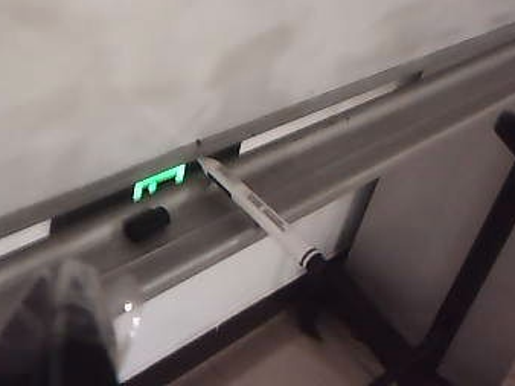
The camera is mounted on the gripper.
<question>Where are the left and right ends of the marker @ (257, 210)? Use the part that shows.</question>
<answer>(201, 157) and (318, 268)</answer>
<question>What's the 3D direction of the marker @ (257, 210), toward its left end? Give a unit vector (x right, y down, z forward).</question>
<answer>(-0.66, -0.60, 0.45)</answer>
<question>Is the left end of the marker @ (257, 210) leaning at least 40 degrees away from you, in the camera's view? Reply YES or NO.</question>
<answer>NO</answer>
